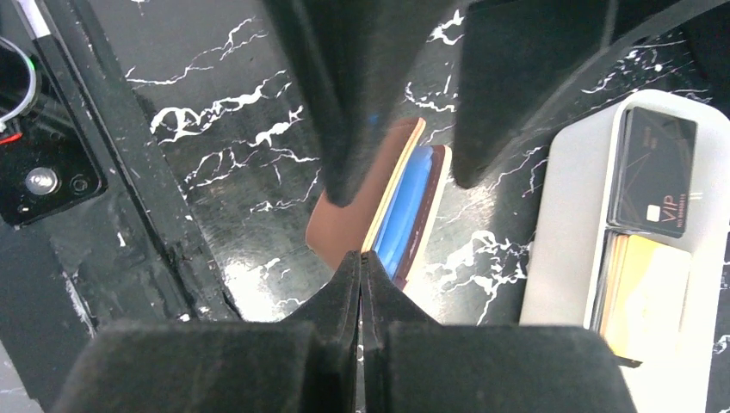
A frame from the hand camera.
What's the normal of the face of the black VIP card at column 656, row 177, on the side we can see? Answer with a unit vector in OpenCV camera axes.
(0.11, -0.06, -0.99)
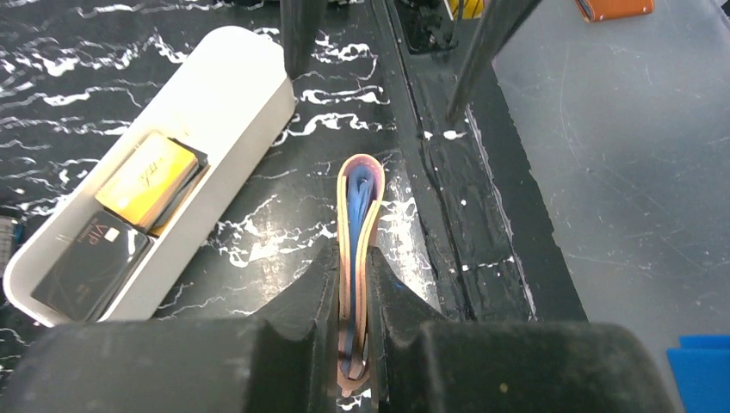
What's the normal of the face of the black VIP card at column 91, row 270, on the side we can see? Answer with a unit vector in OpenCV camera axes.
(0.08, -0.33, -0.94)
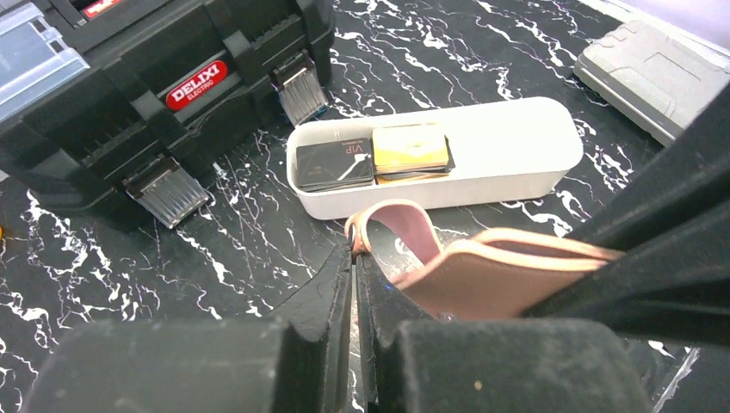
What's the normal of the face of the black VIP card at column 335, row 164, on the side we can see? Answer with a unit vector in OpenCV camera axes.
(-0.04, -0.39, -0.92)
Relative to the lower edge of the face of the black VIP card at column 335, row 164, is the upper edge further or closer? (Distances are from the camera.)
further
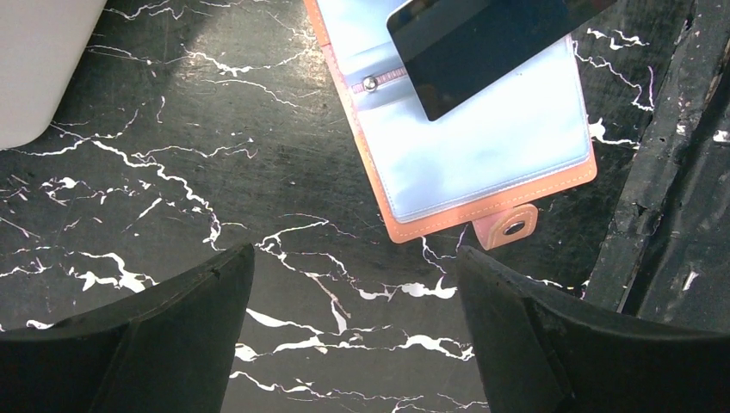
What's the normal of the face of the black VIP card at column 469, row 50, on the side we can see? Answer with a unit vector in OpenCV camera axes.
(0.22, 0.64, -0.74)
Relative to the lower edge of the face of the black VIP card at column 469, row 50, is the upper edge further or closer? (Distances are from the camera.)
closer
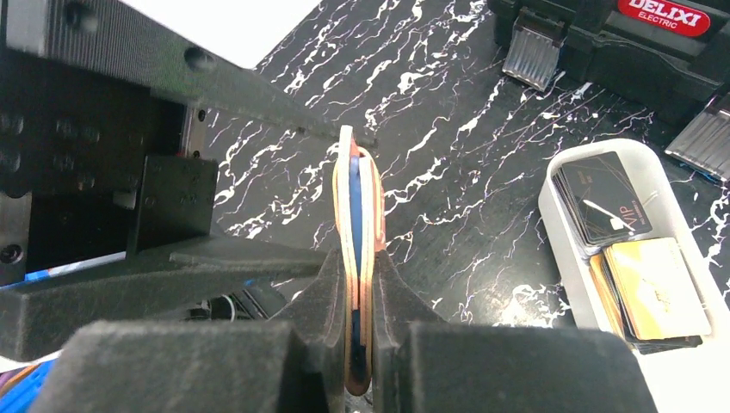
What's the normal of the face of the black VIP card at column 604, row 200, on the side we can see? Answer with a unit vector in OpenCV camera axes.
(-0.28, -0.34, -0.90)
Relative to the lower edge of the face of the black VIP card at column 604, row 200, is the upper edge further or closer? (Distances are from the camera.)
further
